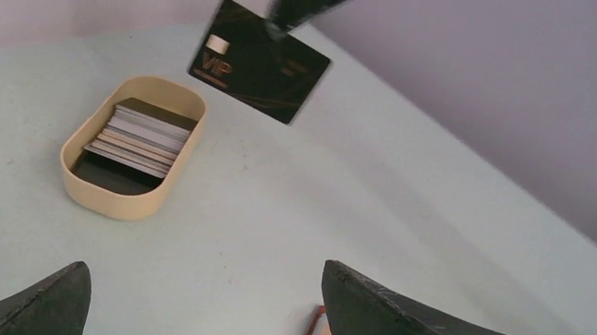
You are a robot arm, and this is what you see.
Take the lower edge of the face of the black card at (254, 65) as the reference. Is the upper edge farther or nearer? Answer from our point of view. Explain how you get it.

Normal (right, down, forward): (0.14, 0.44, -0.88)
Result: nearer

